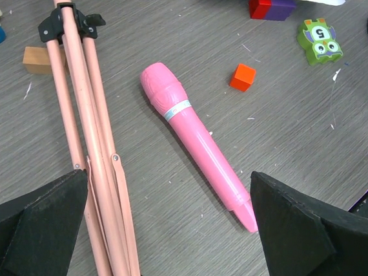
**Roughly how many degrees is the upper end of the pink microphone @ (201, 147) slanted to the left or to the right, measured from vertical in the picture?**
34° left

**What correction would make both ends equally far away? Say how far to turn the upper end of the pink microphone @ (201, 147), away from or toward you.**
Turn it 1° toward me

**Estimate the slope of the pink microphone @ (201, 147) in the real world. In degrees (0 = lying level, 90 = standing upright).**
4°

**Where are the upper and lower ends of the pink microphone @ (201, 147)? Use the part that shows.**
(147, 67) and (257, 230)

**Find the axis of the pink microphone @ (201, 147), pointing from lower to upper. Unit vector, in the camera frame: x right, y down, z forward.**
[-0.55, -0.83, 0.08]

